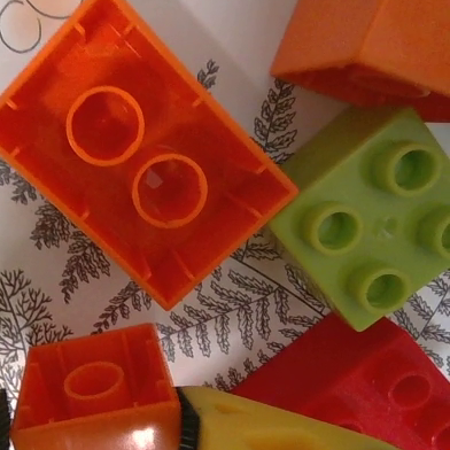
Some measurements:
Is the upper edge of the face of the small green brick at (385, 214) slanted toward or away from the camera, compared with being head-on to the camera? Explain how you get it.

Normal (right, down, forward): x=0.30, y=0.24, z=-0.93
Result: toward

